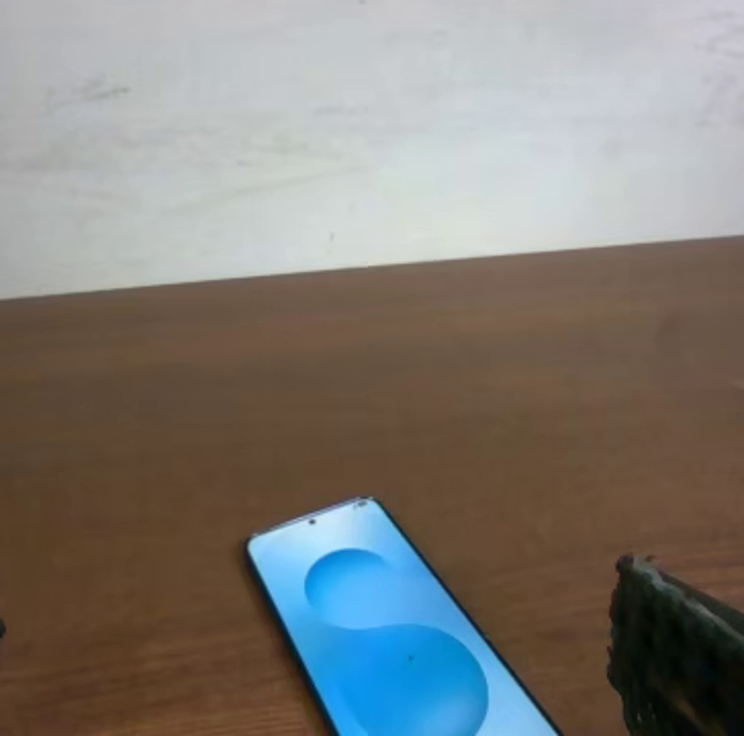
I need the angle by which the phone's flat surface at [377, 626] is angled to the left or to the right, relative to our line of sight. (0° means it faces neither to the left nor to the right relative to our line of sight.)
right by 3°
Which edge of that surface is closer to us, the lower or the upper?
lower
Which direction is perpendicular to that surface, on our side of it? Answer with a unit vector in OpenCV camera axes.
(0.02, -0.85, -0.52)
